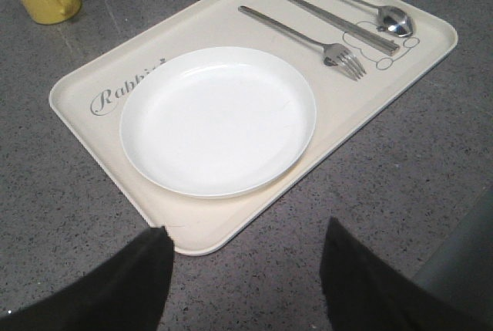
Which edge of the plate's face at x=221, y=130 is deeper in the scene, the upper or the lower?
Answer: upper
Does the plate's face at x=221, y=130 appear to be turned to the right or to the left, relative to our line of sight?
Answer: left
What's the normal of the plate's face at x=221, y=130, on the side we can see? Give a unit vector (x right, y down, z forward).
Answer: (-0.08, -0.56, -0.82)
